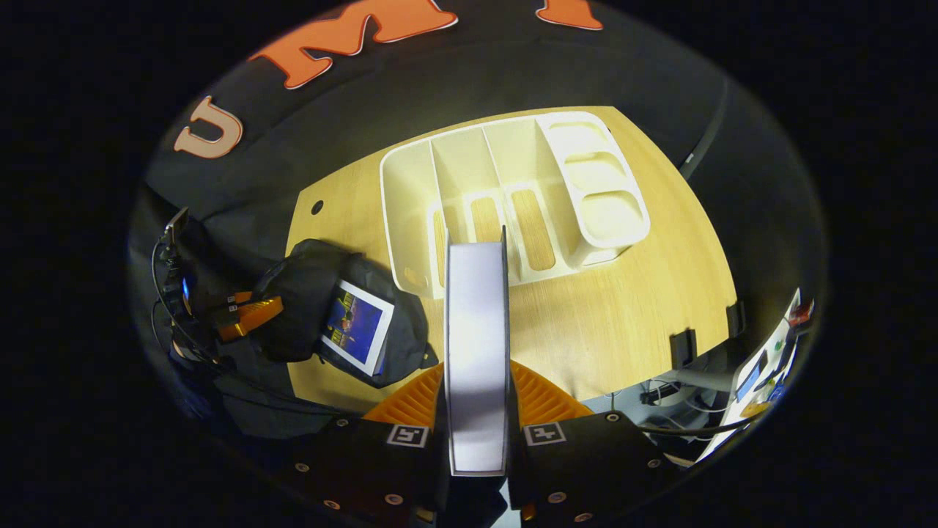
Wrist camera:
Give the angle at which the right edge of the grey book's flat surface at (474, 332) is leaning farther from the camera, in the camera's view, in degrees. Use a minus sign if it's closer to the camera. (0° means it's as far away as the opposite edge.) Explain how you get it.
Normal (right, down, forward): [-0.07, -0.33, -0.94]
Result: -3
